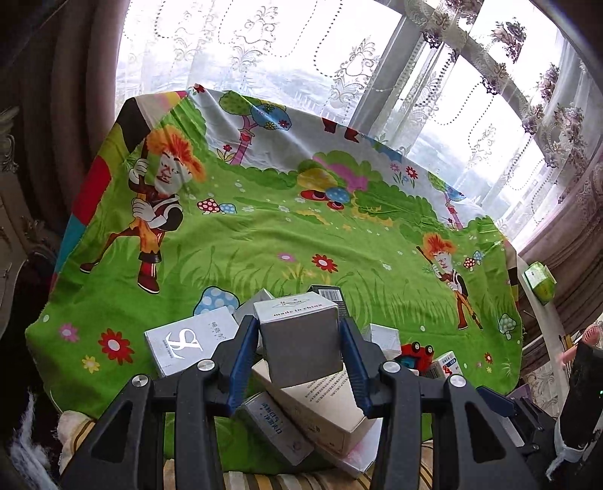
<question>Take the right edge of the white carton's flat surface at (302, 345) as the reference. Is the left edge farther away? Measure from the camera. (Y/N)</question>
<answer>N</answer>
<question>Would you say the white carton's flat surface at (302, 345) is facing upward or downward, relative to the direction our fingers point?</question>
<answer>Up.</answer>
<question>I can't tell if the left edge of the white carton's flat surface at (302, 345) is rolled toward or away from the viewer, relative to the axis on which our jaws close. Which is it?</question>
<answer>Toward.</answer>
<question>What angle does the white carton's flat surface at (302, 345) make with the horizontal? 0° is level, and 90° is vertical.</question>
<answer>46°.</answer>
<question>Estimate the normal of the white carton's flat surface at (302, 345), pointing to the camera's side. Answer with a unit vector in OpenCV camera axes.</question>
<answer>(0.19, 0.00, -0.98)</answer>
